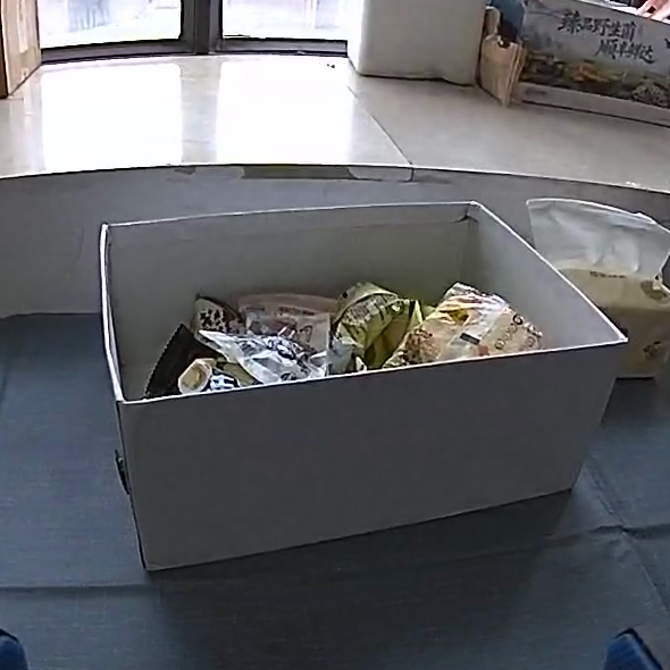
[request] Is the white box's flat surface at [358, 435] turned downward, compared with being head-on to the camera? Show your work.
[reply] Normal (right, down, forward): (0.31, 0.53, -0.79)
Result: yes
